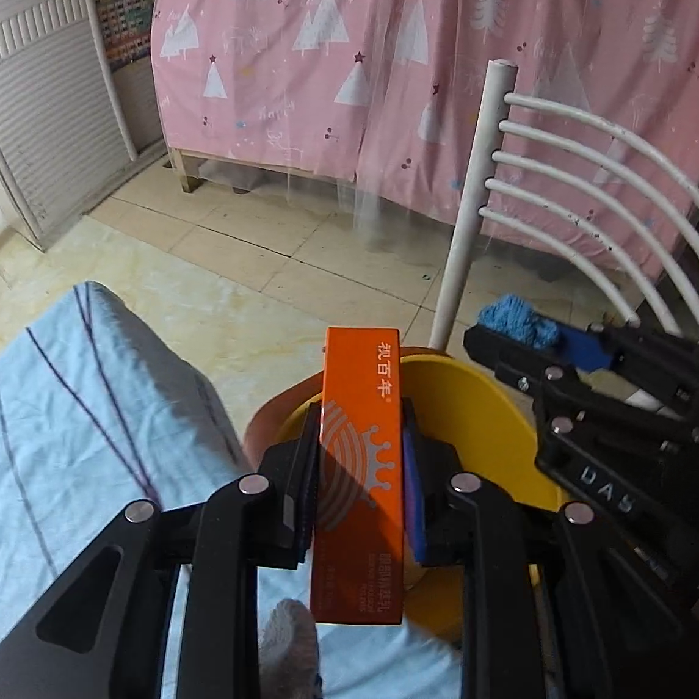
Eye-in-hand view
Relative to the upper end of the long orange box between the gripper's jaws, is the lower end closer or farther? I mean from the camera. closer
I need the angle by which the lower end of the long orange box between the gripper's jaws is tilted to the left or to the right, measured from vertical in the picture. left by 2 degrees
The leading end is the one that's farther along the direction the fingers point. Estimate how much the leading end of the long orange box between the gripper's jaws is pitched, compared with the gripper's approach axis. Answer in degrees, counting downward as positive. -39
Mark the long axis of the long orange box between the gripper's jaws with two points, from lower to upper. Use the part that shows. 354,624 and 362,327
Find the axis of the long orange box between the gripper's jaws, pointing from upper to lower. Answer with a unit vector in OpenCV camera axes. x=-0.04, y=0.85, z=-0.52
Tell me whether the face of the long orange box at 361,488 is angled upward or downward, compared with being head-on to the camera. up
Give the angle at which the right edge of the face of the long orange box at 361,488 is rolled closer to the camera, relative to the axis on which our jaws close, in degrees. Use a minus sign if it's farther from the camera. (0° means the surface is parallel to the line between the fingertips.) 0
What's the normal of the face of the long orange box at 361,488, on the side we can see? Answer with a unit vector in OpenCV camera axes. x=-0.01, y=-0.52, z=-0.85
